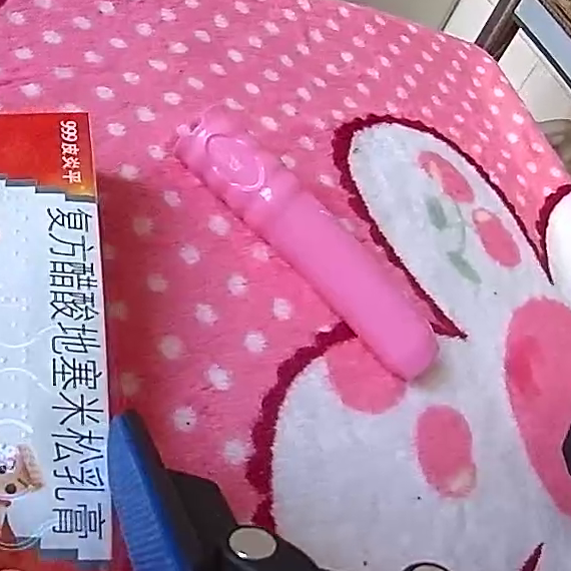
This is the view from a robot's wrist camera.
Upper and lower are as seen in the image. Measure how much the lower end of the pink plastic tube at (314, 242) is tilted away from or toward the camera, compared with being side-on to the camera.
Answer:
0 degrees
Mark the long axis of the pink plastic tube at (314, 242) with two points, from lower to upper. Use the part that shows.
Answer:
(427, 367) and (191, 125)
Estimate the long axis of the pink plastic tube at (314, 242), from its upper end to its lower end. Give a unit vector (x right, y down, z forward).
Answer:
x=0.71, y=0.71, z=0.02
